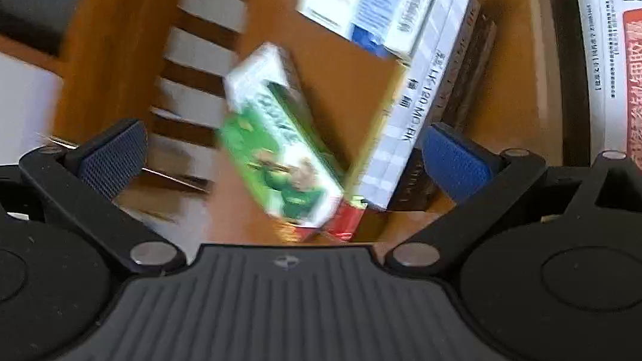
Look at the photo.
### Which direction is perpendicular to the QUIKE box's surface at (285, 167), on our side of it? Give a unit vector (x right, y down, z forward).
[-0.50, 0.07, -0.86]

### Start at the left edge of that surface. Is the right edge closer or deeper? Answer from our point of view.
closer

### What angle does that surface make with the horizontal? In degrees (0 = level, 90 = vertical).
13 degrees

